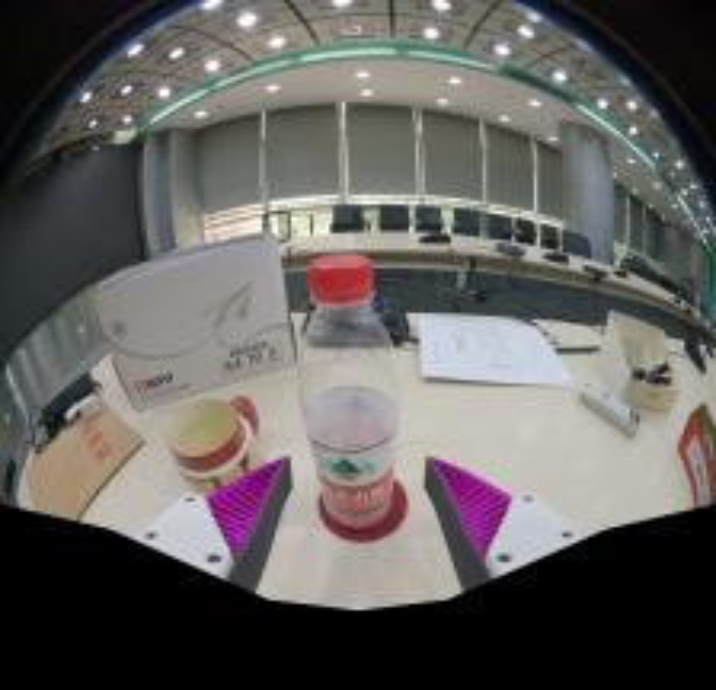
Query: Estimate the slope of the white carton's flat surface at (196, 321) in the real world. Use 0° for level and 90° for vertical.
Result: 88°
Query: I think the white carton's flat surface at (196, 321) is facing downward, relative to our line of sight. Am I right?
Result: yes
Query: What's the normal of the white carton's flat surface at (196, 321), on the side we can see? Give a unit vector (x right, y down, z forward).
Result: (0.45, 0.45, -0.77)
